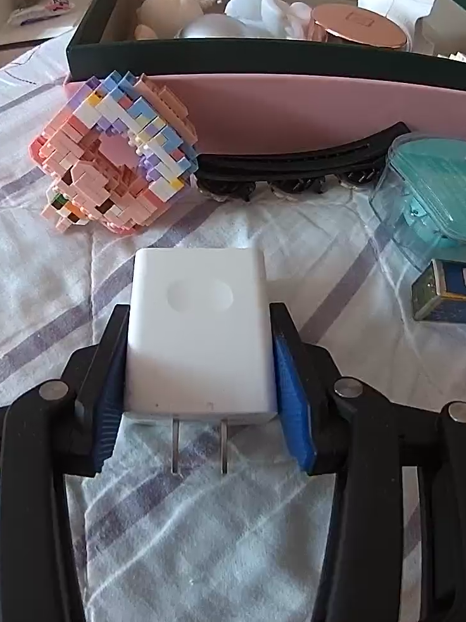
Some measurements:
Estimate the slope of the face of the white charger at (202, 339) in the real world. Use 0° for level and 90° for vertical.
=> 3°.
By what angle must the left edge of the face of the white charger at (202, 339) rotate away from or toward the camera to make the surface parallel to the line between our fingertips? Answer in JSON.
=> {"turn": "toward", "degrees": 2}
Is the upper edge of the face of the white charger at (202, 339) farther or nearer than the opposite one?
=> Farther.
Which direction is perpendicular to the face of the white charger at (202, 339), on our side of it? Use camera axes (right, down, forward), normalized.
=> [0.05, -0.40, -0.91]
